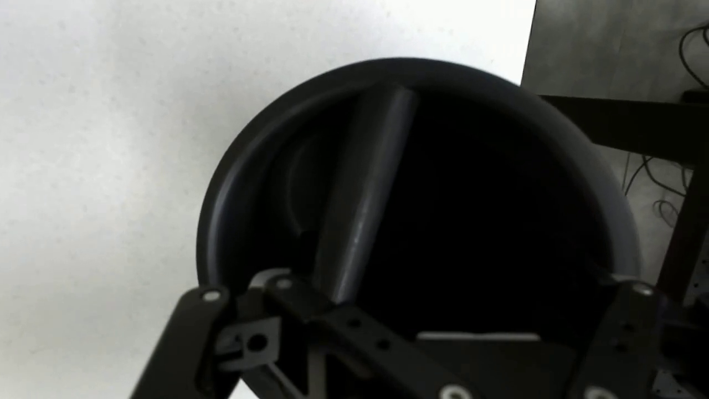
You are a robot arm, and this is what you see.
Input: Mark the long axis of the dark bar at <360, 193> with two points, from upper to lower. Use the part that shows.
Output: <391, 83> and <330, 301>
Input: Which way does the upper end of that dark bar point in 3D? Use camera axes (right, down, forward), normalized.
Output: (0.26, -0.96, -0.14)
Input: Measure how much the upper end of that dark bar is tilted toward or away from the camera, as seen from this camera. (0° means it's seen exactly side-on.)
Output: 7 degrees toward
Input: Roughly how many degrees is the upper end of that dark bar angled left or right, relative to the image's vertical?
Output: 16 degrees right
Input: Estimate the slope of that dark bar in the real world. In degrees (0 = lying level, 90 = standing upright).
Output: 6 degrees
